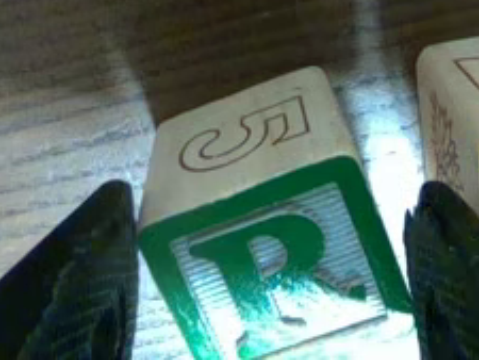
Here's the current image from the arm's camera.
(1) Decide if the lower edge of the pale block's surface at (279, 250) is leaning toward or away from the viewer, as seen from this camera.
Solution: away from the viewer
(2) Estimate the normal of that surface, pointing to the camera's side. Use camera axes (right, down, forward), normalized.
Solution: [0.01, 0.43, -0.90]
